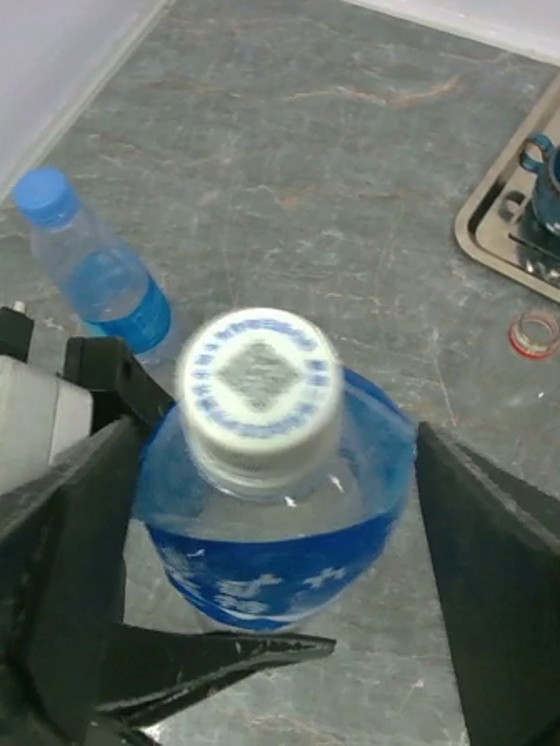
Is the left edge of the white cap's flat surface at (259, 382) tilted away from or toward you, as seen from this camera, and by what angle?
0 degrees

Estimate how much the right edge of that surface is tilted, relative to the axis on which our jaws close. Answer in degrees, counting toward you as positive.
-2

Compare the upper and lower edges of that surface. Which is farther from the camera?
the upper edge

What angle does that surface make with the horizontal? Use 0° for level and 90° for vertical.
9 degrees

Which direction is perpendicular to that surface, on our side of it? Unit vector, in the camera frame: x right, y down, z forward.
(0.03, -0.43, -0.90)

